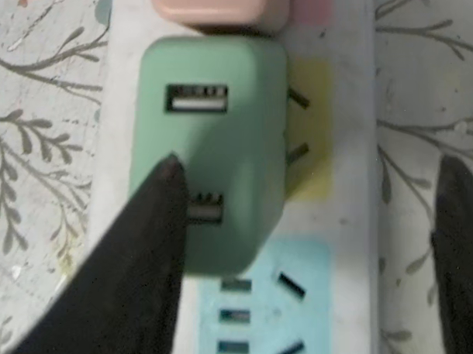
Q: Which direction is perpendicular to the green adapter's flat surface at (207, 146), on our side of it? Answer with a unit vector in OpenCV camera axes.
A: x=-0.18, y=0.19, z=-0.96
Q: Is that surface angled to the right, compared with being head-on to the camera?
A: no
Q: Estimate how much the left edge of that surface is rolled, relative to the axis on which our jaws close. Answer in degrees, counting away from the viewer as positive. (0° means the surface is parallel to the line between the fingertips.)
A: 4
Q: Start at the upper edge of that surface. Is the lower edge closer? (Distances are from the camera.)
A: no
